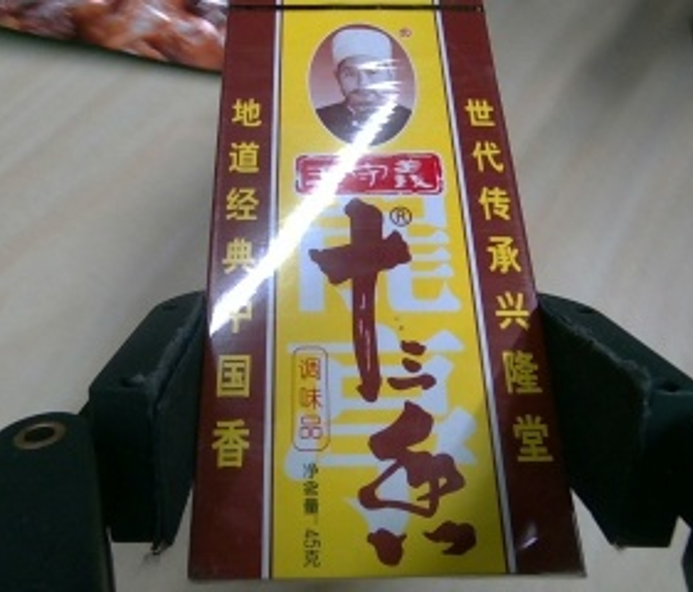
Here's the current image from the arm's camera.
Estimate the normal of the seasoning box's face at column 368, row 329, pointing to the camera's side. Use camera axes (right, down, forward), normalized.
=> [0.05, -0.37, -0.93]
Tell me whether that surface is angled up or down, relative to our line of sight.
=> up
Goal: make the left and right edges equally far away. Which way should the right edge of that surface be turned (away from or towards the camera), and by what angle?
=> turn it towards the camera by 6°
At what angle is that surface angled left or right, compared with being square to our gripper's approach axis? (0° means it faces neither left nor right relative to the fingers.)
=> right by 1°
